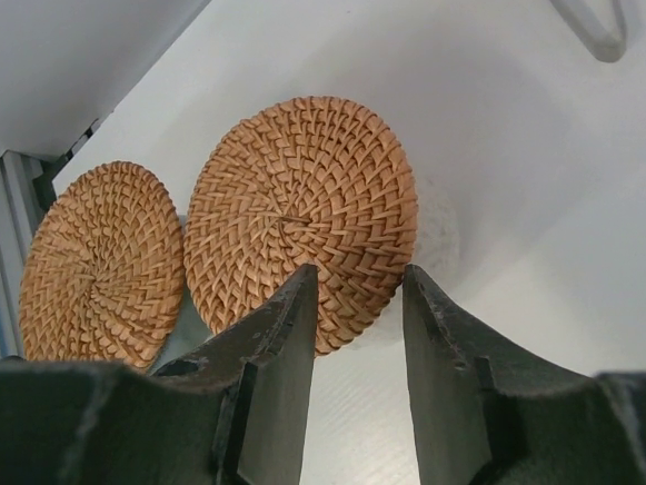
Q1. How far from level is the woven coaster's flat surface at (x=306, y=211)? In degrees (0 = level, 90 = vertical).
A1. 1°

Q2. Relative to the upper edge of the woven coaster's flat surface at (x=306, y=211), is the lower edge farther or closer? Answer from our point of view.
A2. closer

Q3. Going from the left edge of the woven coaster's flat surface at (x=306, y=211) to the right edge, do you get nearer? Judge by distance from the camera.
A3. yes

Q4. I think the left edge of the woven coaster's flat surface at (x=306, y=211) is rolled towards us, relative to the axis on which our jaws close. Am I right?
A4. no

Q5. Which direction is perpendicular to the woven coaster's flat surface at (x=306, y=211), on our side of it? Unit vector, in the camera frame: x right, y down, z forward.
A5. (-0.50, -0.18, -0.85)

